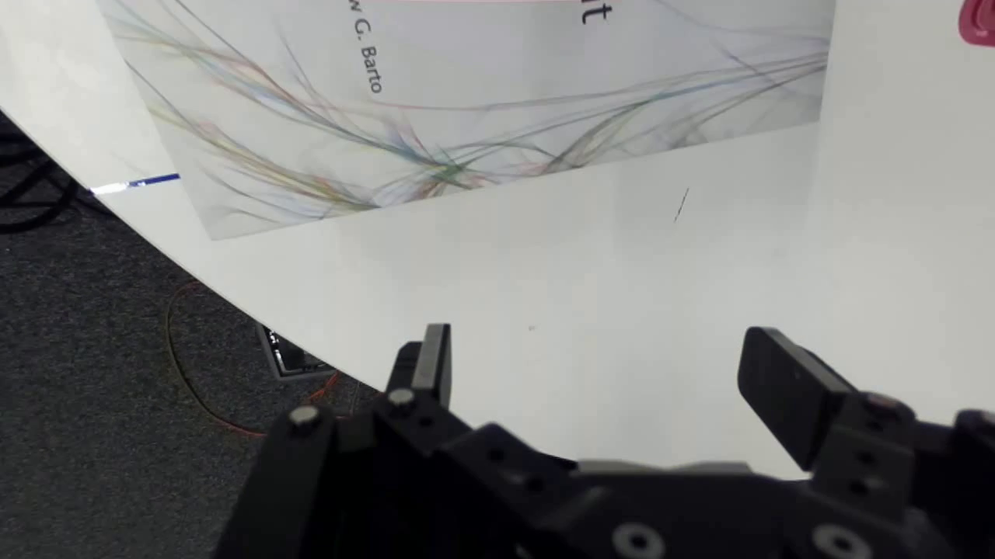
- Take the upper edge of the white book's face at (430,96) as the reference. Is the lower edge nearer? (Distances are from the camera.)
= no
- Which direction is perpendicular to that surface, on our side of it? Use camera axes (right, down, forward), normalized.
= [0.13, 0.49, -0.86]
